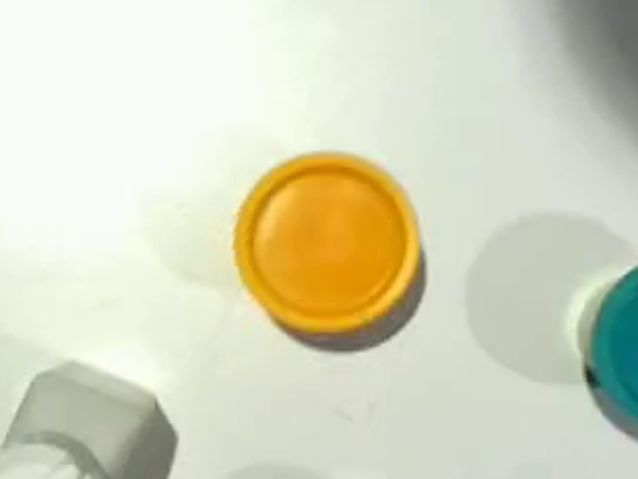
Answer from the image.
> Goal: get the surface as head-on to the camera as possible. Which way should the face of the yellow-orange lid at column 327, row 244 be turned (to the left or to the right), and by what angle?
turn it right by 2°
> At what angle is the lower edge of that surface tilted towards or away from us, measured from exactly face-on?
towards by 1°
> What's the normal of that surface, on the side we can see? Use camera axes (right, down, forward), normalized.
[-0.03, -0.01, -1.00]
